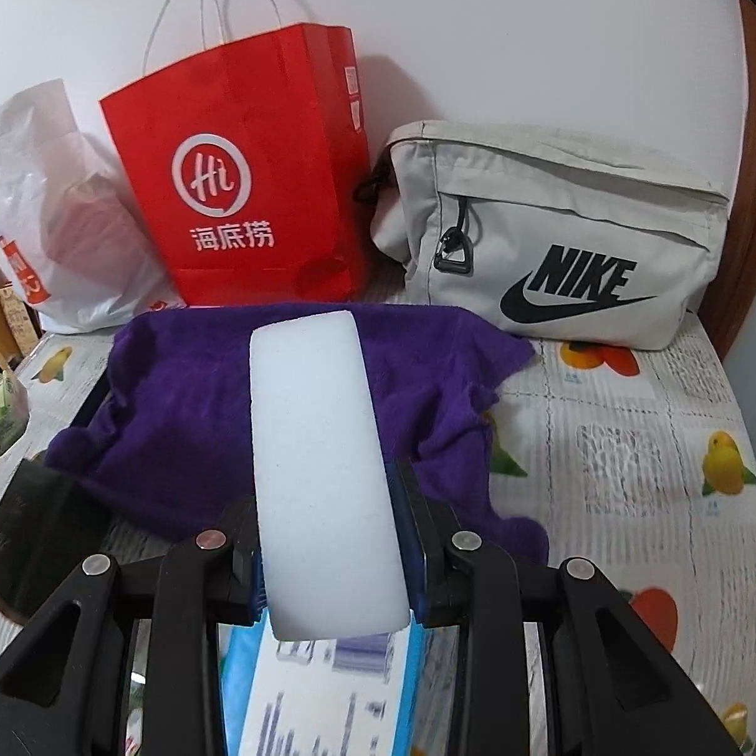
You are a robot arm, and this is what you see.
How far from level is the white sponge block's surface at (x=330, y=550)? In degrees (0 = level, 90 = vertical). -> 12°.
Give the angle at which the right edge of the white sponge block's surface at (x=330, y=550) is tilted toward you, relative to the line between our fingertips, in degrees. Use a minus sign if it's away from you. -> 3
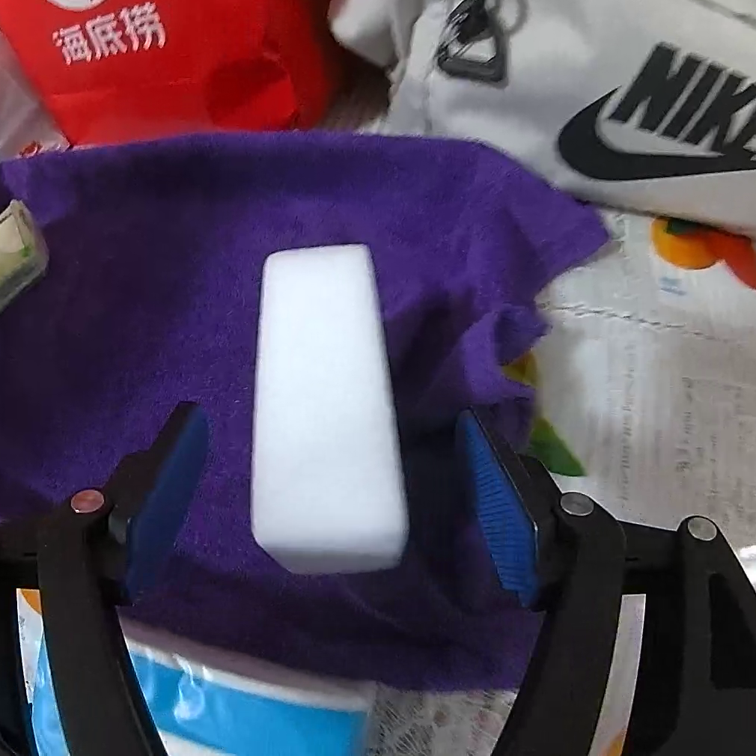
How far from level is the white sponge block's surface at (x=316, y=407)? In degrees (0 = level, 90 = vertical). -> 4°.
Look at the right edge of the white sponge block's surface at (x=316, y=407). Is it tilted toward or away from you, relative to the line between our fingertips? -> Toward.
